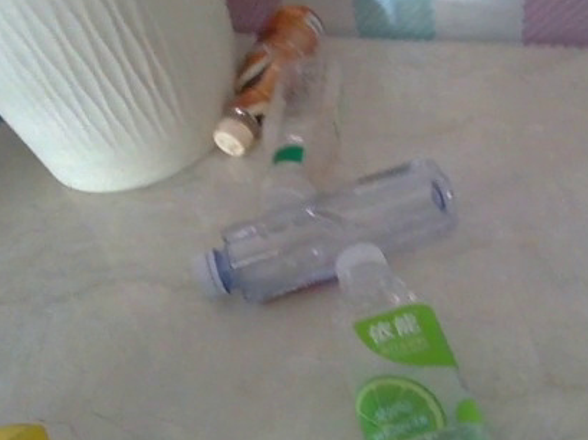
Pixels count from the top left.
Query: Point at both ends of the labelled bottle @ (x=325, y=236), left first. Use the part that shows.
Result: (x=199, y=285) and (x=451, y=187)
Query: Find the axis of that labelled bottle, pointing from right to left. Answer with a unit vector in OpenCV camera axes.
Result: [-0.93, 0.36, -0.05]
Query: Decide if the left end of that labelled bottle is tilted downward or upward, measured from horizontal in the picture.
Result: down
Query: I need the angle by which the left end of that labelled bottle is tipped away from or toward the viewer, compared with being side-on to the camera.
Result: toward by 6°
